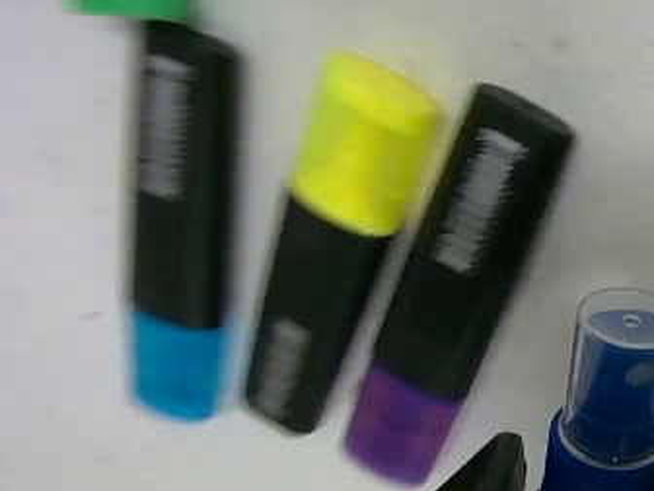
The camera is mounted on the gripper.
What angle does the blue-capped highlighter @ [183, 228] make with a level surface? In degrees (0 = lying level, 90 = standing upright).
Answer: 3 deg
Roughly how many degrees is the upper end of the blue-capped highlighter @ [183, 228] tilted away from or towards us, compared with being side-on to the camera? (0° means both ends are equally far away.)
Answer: 28 deg towards
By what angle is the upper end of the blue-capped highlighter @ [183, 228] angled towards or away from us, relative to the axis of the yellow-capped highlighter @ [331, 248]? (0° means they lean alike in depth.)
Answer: 8 deg away
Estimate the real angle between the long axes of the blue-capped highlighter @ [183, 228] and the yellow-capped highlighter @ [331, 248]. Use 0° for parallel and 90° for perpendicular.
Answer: 9 deg
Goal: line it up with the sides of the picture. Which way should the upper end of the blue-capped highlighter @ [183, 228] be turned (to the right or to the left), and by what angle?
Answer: turn it 4 deg left
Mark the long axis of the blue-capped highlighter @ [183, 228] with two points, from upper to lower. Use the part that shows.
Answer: [199, 30] and [169, 419]
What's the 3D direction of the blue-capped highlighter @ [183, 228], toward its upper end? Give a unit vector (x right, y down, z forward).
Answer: [0.16, -0.88, -0.45]
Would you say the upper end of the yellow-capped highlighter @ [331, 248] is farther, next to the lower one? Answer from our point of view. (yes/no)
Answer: no
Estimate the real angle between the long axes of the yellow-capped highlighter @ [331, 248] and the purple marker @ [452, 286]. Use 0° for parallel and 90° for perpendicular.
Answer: 5 deg
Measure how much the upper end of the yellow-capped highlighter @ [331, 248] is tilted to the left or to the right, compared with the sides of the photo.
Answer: 17 deg right
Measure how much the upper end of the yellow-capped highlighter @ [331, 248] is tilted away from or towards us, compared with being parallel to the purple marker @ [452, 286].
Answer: 5 deg towards
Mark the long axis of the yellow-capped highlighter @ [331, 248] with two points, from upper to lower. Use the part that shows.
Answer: [387, 68] and [276, 427]
